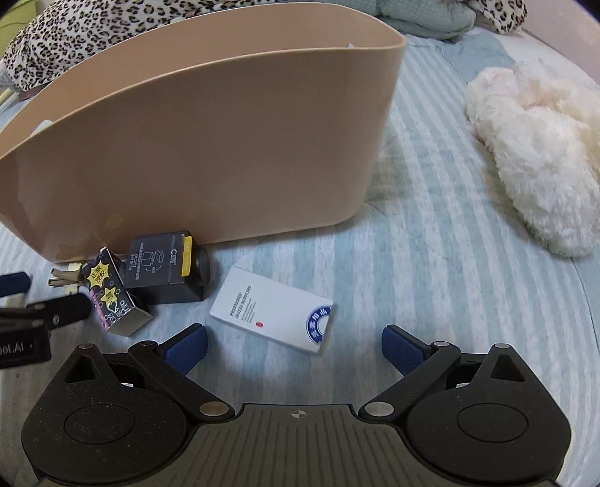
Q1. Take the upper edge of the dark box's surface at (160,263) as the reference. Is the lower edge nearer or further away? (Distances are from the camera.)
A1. nearer

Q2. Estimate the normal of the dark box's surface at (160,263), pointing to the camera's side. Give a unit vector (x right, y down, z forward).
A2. [0.02, -0.45, -0.89]

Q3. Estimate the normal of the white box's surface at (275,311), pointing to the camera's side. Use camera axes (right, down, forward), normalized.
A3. [0.09, -0.47, -0.88]

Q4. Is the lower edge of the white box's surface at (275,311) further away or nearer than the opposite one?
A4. nearer

